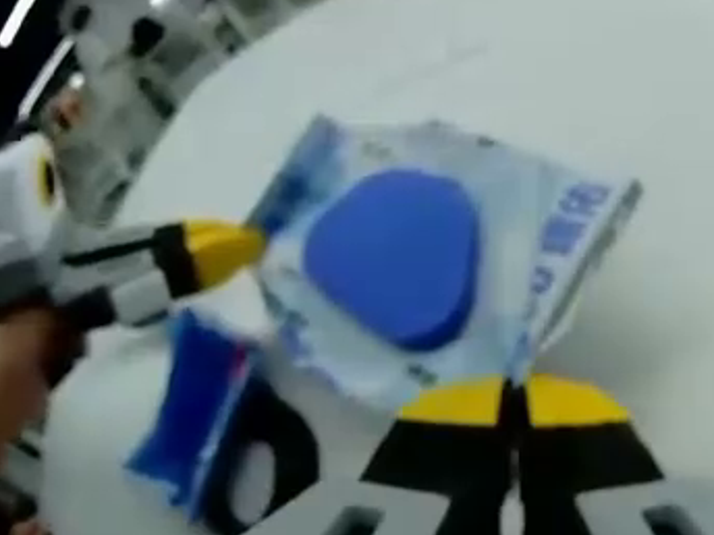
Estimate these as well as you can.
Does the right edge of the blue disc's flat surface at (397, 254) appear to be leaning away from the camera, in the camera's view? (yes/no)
no
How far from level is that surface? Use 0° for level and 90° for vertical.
7 degrees
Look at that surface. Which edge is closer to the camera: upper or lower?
lower
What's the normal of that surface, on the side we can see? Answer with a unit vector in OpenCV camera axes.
x=-0.66, y=-0.45, z=-0.60
